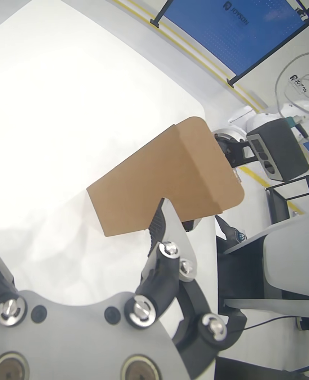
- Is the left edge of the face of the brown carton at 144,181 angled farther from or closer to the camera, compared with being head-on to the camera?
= farther
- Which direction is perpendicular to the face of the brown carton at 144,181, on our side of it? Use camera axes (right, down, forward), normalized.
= x=-0.51, y=0.26, z=-0.82
